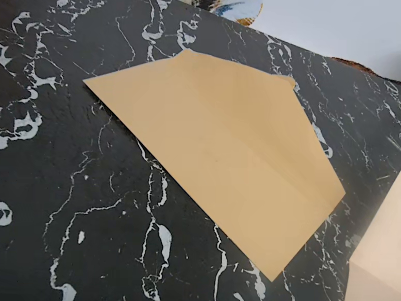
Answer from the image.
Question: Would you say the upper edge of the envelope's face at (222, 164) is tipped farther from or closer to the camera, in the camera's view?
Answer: farther

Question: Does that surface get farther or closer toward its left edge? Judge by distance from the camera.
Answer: closer

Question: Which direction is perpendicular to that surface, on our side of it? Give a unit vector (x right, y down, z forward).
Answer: (0.32, -0.68, -0.66)

